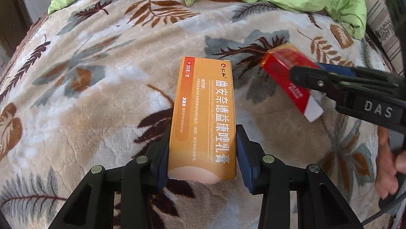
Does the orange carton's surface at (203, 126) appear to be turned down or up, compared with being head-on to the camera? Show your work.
Normal (right, down, forward): x=0.14, y=-0.42, z=-0.90
Result: up
